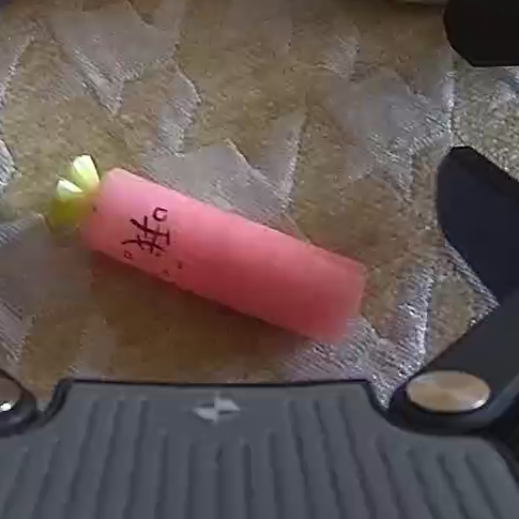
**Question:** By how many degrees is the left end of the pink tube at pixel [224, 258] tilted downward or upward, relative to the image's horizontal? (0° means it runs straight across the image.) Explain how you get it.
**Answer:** Ends: left [91, 201]; right [359, 308]
Result: up by 22 degrees

